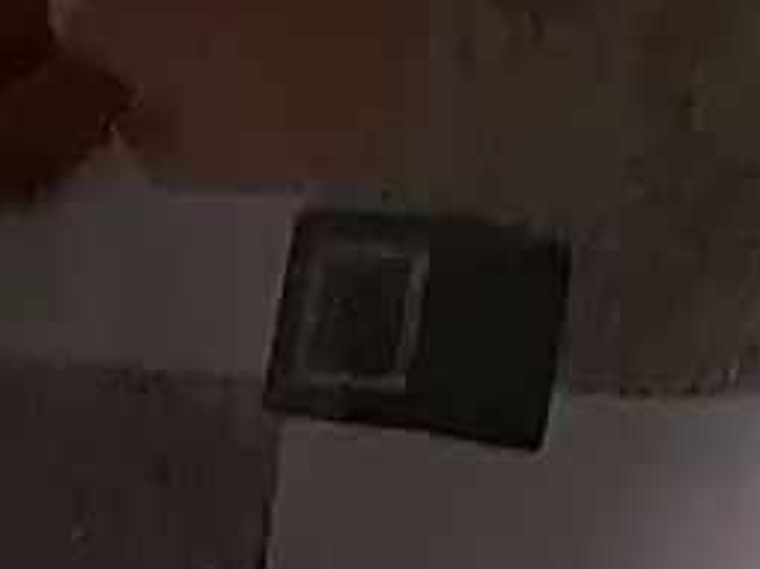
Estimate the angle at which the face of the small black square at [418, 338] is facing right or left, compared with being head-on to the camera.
2° left
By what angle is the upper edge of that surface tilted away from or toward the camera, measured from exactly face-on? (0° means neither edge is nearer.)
0°
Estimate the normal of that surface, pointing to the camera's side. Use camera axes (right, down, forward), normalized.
(-0.06, -0.03, -1.00)
